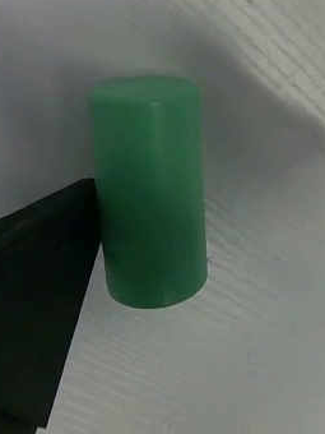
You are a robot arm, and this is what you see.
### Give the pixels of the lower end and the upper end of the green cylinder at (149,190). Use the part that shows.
(160,307) and (139,77)

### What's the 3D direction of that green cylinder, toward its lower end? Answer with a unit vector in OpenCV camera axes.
(0.09, 0.92, 0.38)

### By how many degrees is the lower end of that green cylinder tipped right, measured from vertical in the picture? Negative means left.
5

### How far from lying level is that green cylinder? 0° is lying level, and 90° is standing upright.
3°.

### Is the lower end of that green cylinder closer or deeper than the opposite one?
Deeper.

